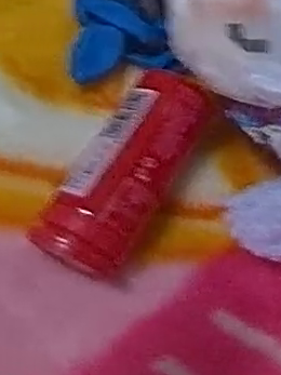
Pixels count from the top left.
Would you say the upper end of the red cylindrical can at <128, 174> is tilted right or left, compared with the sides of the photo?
Right
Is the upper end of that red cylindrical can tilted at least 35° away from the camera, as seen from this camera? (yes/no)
No
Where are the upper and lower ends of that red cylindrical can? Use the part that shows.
<187, 77> and <68, 268>
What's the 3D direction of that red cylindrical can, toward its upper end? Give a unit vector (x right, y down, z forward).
x=0.48, y=-0.83, z=0.29
